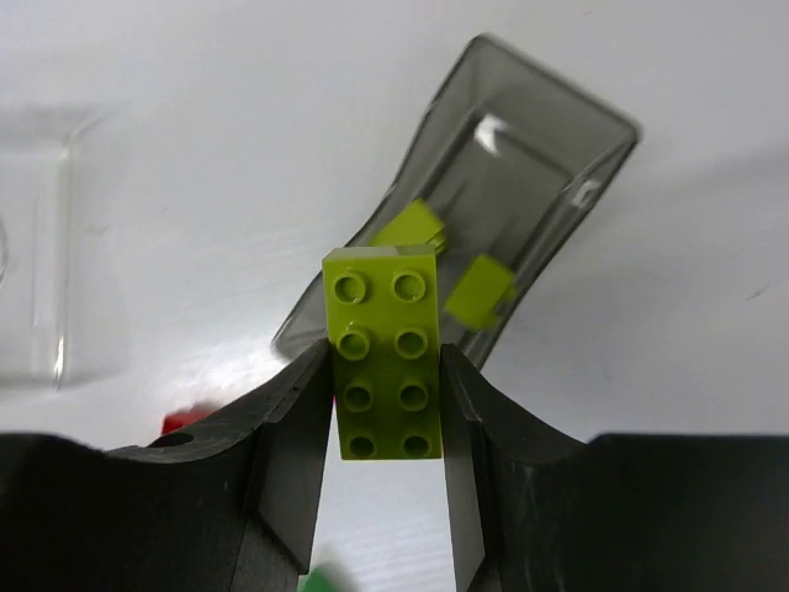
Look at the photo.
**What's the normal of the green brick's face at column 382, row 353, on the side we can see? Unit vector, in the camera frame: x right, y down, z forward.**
x=-0.05, y=0.21, z=-0.98

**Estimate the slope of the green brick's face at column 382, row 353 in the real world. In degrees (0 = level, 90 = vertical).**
14°

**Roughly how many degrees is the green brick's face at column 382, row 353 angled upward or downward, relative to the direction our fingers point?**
38° upward

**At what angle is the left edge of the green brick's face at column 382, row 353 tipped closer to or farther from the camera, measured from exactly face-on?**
4° farther from the camera

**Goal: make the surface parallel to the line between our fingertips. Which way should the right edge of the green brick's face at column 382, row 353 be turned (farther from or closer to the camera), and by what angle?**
turn it 1° farther from the camera

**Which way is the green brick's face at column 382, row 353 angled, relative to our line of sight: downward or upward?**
downward

